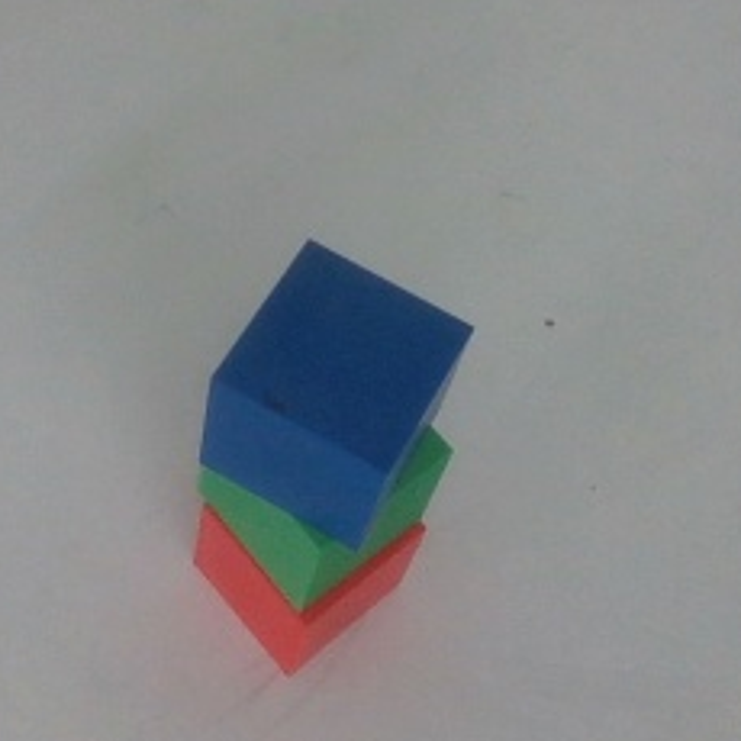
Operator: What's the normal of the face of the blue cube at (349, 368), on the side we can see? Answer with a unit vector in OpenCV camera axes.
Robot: [0.09, -0.49, -0.87]
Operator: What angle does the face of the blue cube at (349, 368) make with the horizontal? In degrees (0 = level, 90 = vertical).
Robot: 3 degrees.
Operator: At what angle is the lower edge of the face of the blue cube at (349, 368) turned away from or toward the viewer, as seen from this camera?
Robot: 29 degrees toward the viewer.
